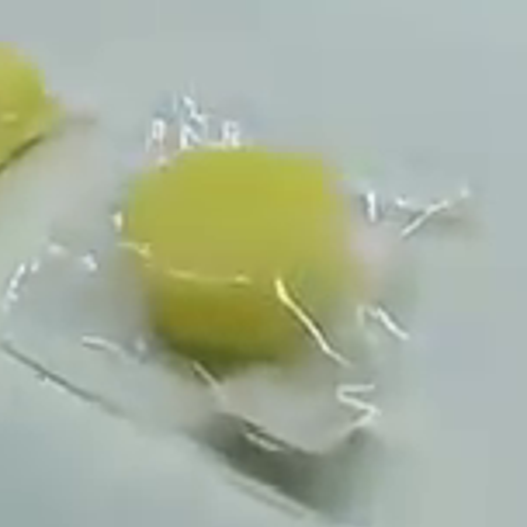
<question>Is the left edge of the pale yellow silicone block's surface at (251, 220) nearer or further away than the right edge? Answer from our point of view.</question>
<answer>further away</answer>
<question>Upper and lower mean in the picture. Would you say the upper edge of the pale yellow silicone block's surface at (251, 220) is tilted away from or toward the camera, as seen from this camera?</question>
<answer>away from the camera</answer>
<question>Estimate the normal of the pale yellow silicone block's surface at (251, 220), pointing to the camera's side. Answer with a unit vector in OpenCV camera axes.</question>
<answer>(-0.15, -0.57, -0.81)</answer>
